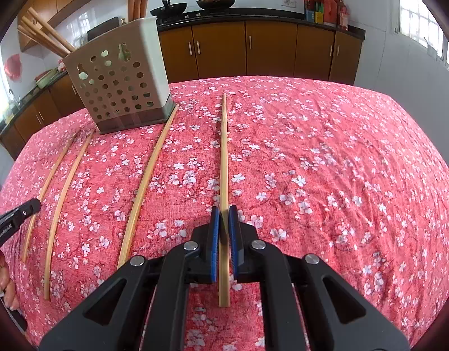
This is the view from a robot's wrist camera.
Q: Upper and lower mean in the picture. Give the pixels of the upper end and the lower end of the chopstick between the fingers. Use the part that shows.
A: 224,93 and 223,306
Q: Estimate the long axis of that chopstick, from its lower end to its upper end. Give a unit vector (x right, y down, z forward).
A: x=0.00, y=-0.80, z=0.60
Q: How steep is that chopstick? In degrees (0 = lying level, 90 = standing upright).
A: 1°
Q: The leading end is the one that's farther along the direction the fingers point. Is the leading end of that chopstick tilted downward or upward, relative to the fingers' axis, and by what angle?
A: up by 36°
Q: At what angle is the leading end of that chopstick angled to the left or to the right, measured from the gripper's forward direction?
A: 0°
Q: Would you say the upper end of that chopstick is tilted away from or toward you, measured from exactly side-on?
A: away
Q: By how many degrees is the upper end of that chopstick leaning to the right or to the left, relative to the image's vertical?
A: 0°
